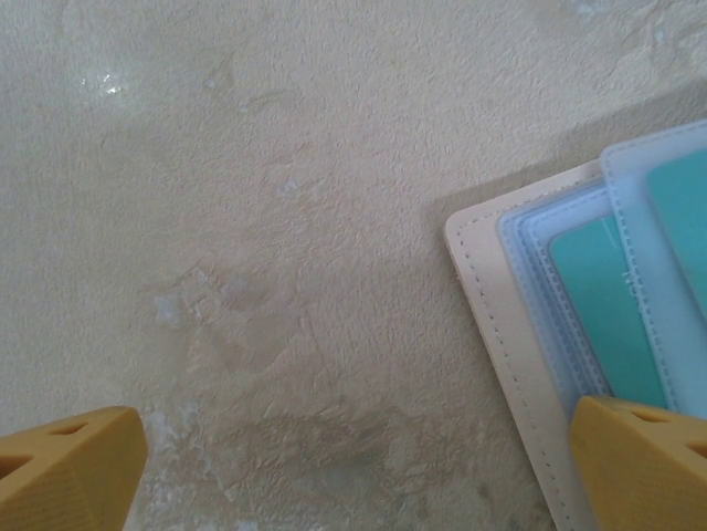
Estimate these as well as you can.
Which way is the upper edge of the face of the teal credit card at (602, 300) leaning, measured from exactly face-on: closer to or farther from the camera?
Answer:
Closer to the camera
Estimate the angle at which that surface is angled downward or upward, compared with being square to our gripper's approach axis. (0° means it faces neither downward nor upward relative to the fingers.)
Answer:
Upward by 20 degrees
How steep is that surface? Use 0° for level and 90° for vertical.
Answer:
18 degrees
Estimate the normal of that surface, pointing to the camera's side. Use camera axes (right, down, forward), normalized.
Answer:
x=-0.39, y=0.11, z=-0.92
